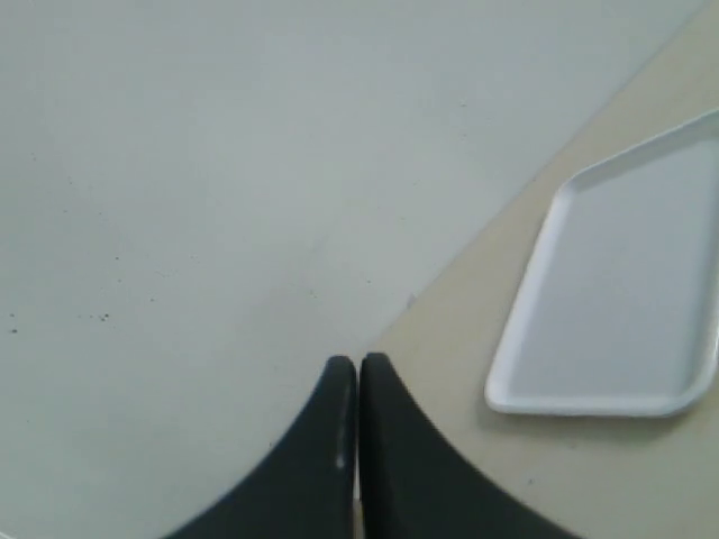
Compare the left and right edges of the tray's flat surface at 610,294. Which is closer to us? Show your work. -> Normal (right, down, forward): (-0.78, -0.56, -0.27)
Result: right
